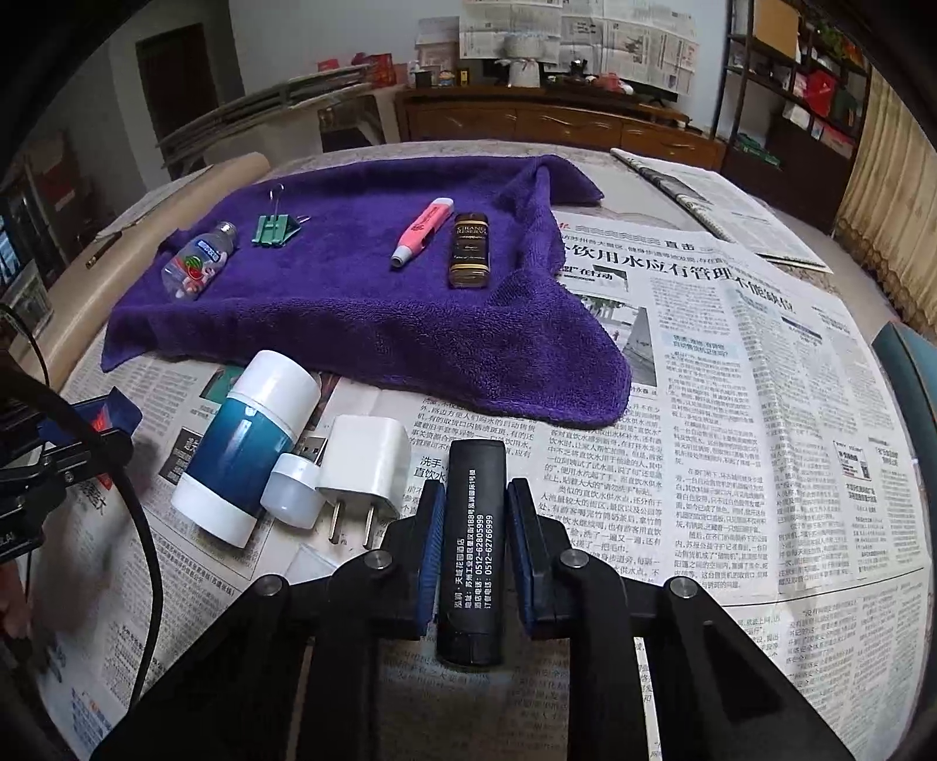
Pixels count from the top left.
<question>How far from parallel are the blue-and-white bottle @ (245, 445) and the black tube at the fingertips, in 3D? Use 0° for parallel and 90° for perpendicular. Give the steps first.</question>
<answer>Ends: upper (293, 360); lower (206, 532)
Axis, lower to upper (right, down, forward): (0.31, -0.80, 0.51)
Other ends: upper (478, 438); lower (467, 670)
Other axis, lower to upper: (0.05, -0.79, 0.61)
Result: 16°.</answer>
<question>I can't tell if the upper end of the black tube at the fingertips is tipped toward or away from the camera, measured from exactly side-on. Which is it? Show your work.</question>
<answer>Ends: upper (478, 438); lower (467, 670)
Axis, lower to upper (right, down, forward): (0.05, -0.79, 0.61)
Result: Away.</answer>
